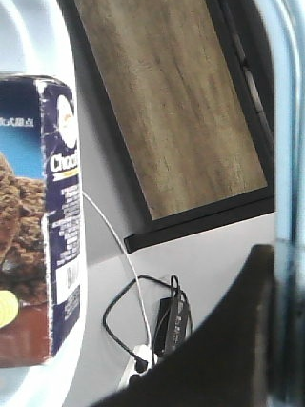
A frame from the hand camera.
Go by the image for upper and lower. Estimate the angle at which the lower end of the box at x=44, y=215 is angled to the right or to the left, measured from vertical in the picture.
1 deg to the right
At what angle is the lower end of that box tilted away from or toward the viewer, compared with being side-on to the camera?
12 deg away from the viewer
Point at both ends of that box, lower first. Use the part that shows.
x=48, y=361 and x=41, y=76
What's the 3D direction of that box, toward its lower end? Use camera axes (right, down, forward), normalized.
(0.02, 0.98, 0.19)
